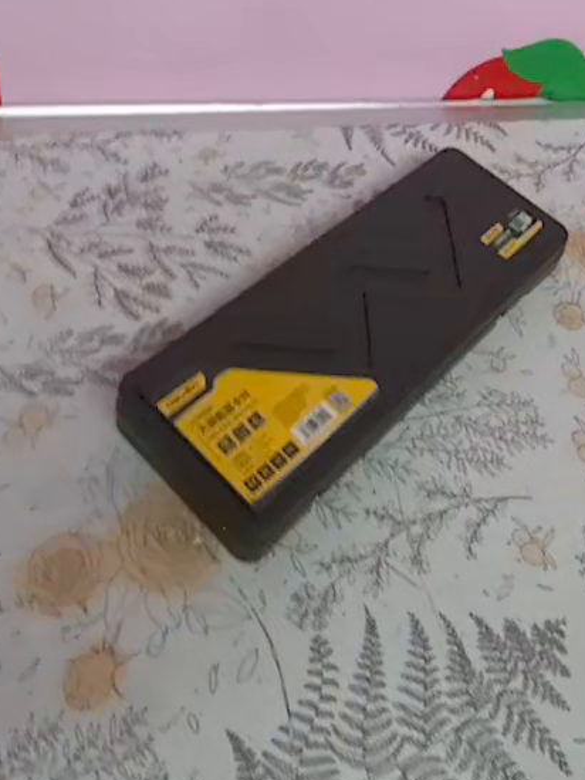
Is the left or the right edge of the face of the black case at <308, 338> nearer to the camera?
the left edge

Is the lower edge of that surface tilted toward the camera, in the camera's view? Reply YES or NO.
YES

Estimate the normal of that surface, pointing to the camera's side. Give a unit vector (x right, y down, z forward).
[0.14, -0.59, -0.80]

